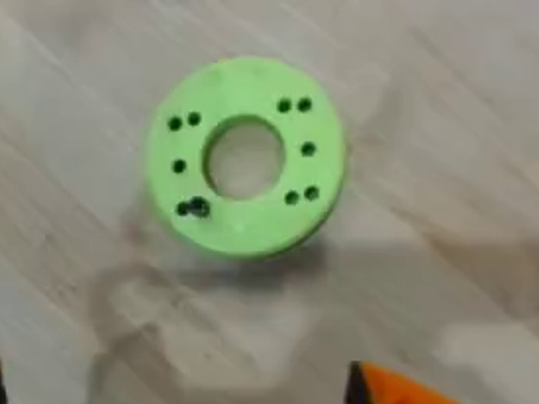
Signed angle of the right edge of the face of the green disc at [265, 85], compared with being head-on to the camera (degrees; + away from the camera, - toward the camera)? 0
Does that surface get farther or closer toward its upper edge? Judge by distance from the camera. Farther
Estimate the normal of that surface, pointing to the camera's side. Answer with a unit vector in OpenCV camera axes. (0.01, -0.11, -0.99)
